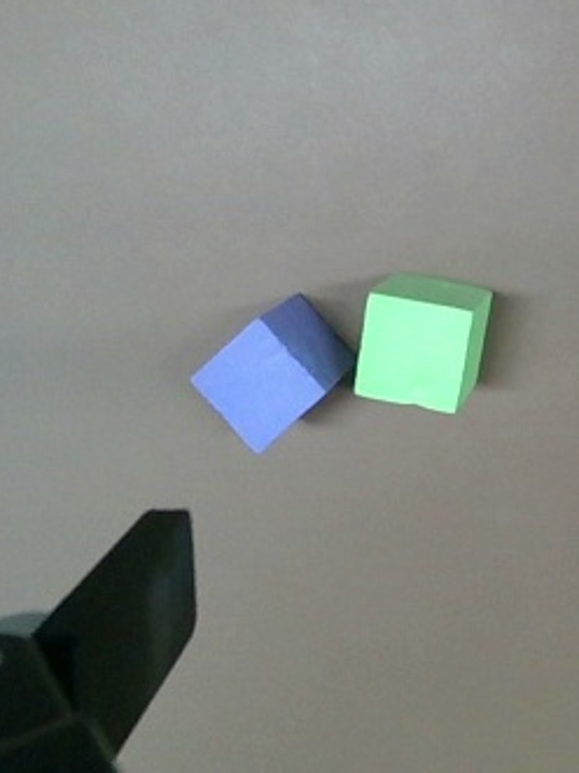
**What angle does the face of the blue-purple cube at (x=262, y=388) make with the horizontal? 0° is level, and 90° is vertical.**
1°

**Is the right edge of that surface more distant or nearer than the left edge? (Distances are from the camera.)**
nearer

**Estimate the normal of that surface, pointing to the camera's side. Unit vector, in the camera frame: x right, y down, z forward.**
[-0.36, 0.30, -0.88]

